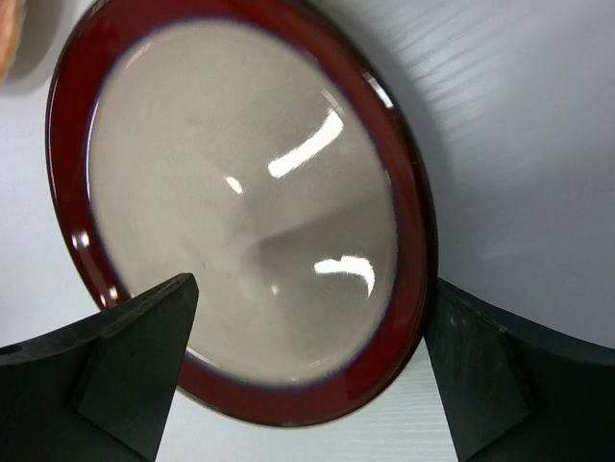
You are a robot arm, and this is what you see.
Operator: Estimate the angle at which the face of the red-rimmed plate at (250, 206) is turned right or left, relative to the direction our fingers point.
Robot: 28° left
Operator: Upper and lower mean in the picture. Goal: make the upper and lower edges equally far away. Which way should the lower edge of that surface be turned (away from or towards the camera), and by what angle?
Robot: turn it 18° towards the camera
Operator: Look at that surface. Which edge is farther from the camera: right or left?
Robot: left
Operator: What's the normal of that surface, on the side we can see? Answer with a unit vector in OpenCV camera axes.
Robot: x=-0.43, y=0.31, z=-0.85
